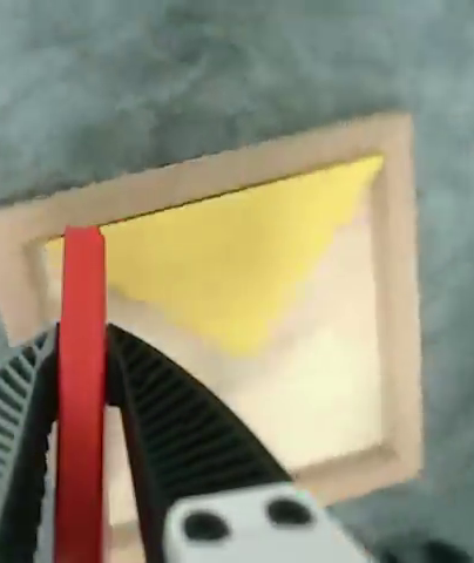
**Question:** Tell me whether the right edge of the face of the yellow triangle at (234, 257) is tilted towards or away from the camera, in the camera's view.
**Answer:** away from the camera

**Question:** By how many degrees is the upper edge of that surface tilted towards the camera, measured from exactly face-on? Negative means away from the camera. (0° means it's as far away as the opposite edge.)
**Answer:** 15

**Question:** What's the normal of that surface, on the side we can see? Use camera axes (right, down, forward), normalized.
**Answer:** [0.32, 0.29, -0.90]

